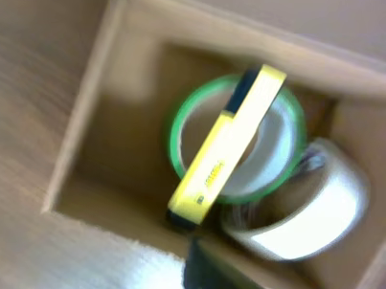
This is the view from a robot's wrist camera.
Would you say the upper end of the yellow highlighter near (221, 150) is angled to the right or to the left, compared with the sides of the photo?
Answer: Right.
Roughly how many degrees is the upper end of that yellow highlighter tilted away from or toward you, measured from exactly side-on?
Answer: Toward by 5°.
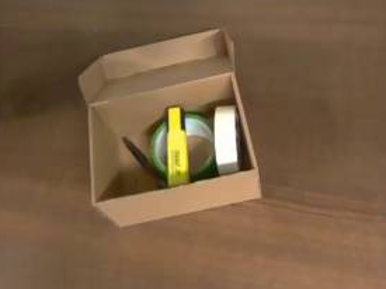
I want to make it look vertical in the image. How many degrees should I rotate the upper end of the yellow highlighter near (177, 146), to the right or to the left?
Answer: Turn it right by 2°.
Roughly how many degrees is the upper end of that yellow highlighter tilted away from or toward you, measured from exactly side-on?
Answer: Away by 17°.
